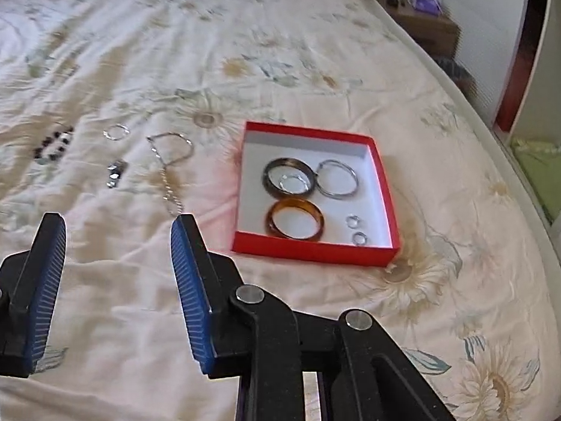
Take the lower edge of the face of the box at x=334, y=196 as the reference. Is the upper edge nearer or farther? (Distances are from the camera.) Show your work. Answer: Normal (right, down, forward): x=0.21, y=-0.64, z=-0.74
Result: Farther.
